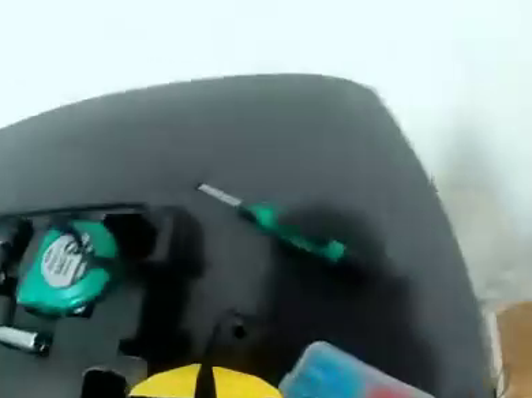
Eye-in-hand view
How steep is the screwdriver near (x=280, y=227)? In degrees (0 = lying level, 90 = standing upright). 4 deg
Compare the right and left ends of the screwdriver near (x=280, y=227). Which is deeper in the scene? left
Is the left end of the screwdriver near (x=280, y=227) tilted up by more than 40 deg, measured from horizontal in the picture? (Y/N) N
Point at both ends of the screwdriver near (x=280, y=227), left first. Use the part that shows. (x=198, y=185) and (x=360, y=270)
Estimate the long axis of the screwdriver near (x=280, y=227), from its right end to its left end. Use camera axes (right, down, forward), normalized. x=-0.81, y=-0.38, z=0.44
